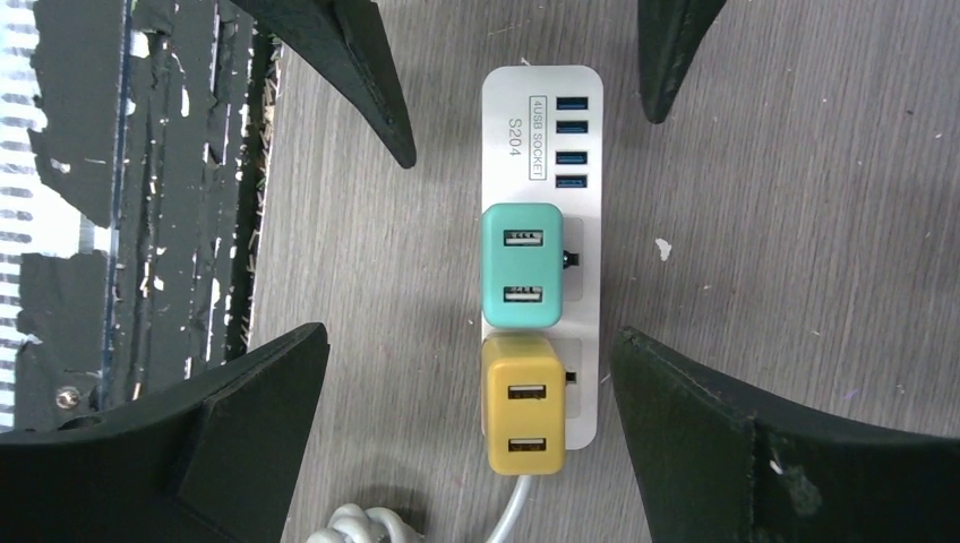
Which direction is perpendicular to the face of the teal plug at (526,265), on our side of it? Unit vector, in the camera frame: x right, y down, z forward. [0.00, 0.05, -1.00]
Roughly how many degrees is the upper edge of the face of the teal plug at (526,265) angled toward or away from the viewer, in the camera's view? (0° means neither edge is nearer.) Toward the viewer by 2°
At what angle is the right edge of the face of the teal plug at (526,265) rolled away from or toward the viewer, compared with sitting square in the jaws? Toward the viewer by 1°
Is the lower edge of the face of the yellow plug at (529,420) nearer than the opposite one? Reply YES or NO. NO
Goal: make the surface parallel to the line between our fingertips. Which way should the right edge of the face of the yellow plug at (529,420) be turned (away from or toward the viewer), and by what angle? 0°
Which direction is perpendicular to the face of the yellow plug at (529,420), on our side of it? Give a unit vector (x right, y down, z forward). [0.02, 0.07, -1.00]
